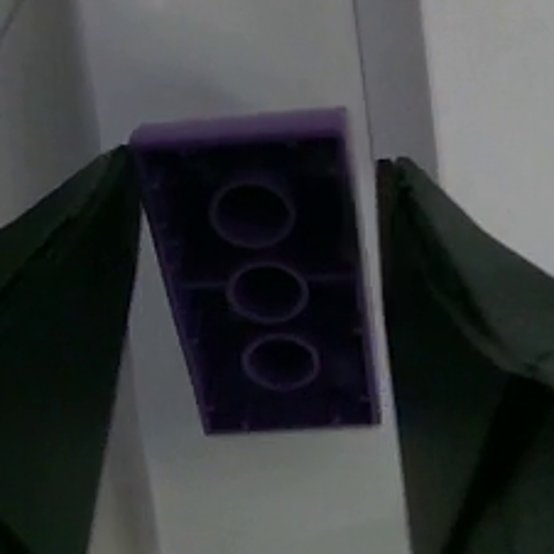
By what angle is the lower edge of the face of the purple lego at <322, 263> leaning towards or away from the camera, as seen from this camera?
Away by 35°.
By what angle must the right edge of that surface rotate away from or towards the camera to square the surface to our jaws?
Turn it away from the camera by 1°.
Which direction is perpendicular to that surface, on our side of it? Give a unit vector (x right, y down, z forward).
[-0.05, 0.59, -0.81]
